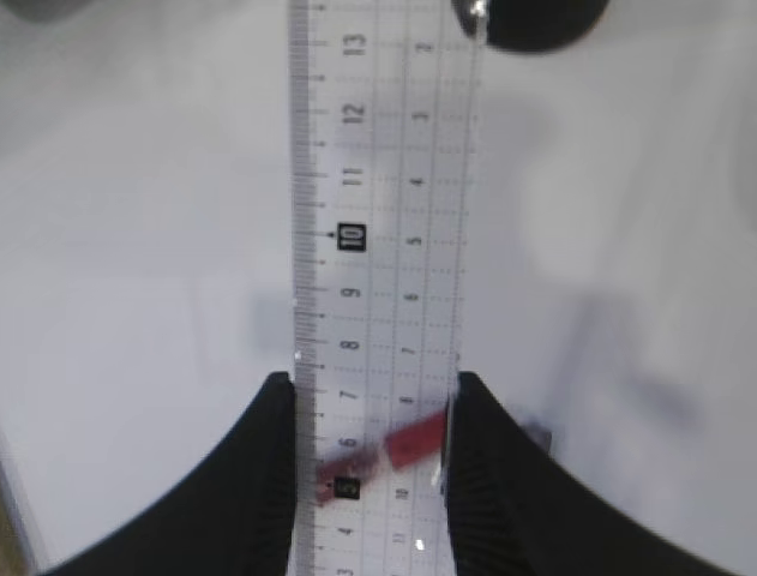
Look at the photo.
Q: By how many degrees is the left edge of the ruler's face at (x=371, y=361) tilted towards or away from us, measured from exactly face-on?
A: 6° away.
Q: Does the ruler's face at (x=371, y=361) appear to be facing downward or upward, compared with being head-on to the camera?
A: Down.
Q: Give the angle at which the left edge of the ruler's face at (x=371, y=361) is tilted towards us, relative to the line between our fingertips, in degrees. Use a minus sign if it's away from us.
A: -6
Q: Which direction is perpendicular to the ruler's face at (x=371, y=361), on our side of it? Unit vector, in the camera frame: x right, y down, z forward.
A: [-0.08, 0.26, -0.96]
